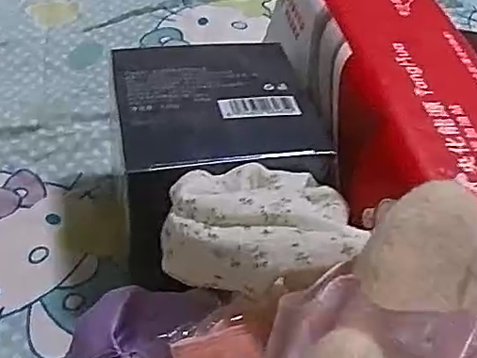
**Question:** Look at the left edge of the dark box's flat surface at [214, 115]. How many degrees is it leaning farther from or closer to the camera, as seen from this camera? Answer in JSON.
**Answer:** {"direction": "closer", "degrees": 10}

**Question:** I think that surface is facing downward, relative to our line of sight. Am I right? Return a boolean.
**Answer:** False

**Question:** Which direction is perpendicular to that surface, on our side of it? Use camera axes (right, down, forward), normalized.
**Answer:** x=0.13, y=-0.68, z=-0.72

